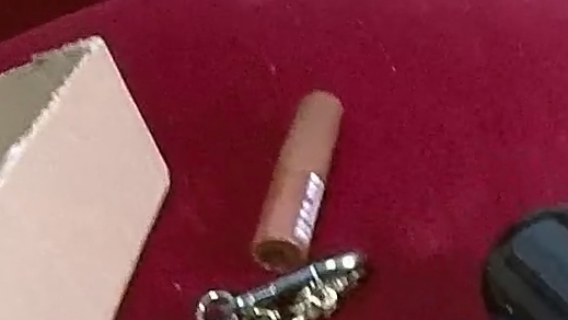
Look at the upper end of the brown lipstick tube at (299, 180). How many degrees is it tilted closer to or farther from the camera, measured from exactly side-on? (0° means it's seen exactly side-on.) 45 deg farther from the camera.
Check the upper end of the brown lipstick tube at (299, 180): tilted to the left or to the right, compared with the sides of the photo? To the right.
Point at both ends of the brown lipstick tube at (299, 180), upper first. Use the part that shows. (326, 92) and (276, 270)
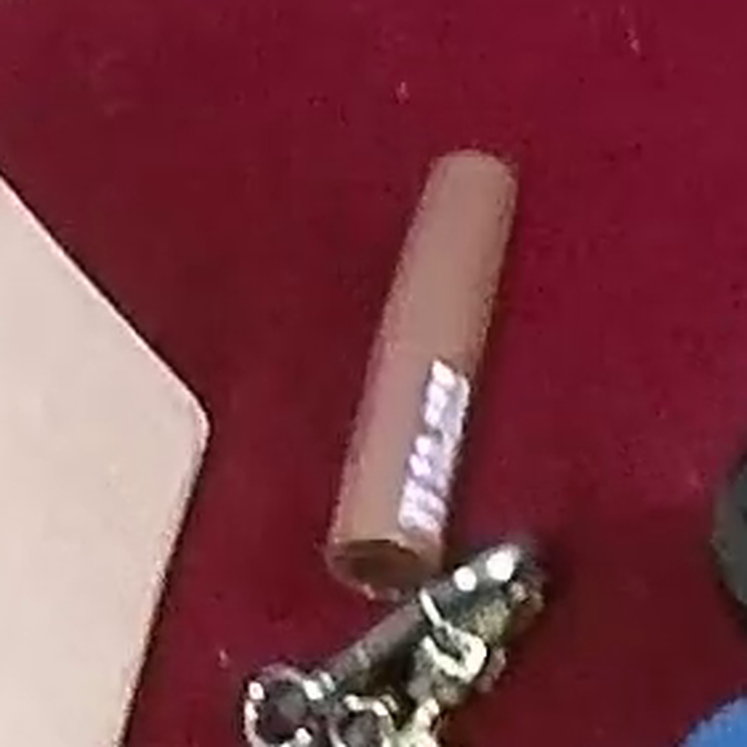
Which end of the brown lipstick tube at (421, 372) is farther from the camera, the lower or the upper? The upper end.
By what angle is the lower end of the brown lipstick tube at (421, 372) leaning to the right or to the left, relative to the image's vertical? 13 deg to the left.
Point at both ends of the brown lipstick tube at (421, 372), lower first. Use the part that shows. (378, 596) and (477, 151)
